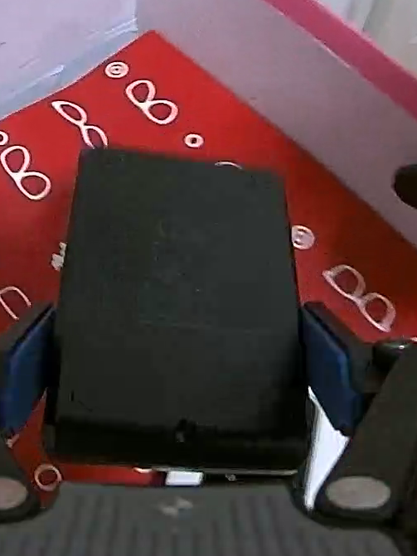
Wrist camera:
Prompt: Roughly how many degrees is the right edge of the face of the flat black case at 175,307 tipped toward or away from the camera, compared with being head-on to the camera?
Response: Away from the camera by 7°

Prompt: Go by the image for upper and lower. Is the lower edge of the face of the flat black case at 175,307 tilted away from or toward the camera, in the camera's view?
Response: Toward the camera

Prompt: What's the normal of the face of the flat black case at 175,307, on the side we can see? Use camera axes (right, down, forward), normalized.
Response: [0.15, -0.49, -0.86]

